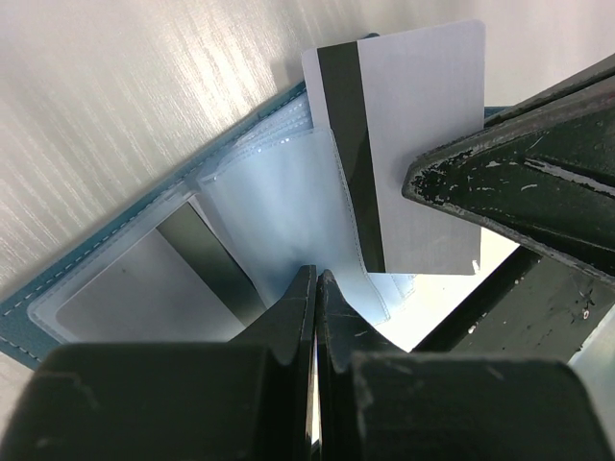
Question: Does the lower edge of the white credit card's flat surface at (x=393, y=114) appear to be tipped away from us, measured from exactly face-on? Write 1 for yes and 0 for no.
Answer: 1

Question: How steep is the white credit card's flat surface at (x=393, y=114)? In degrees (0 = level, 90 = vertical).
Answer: 51 degrees

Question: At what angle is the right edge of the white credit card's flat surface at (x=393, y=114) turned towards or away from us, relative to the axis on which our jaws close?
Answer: 17 degrees towards us

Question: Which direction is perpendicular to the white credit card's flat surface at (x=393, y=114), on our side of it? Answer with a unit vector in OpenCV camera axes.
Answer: x=-0.32, y=0.52, z=-0.79

